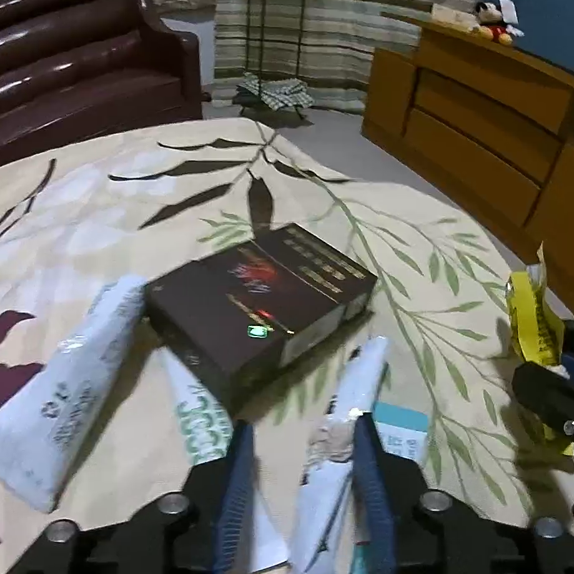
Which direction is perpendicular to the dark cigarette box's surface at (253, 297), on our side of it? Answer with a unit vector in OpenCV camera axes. x=0.19, y=-0.75, z=-0.63
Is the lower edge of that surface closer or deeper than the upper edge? Closer.
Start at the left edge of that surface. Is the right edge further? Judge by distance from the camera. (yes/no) Yes.
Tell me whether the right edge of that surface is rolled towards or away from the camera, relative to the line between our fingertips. Away from the camera.
